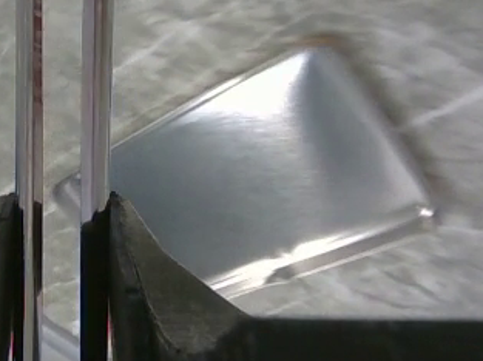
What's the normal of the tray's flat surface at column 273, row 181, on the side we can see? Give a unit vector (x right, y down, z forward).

(-0.17, 0.53, -0.83)

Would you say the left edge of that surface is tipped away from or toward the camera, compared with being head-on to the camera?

away

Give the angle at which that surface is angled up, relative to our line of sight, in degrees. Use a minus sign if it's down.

-33

